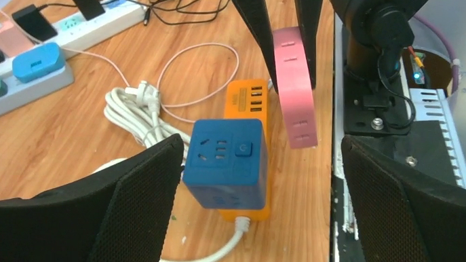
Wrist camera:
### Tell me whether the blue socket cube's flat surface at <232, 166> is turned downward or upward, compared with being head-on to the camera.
Up.

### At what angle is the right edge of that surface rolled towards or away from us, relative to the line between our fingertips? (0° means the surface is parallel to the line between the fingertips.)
Towards by 6°.

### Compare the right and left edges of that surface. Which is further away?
Left.

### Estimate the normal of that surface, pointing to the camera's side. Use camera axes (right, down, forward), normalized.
[-0.17, -0.54, -0.82]

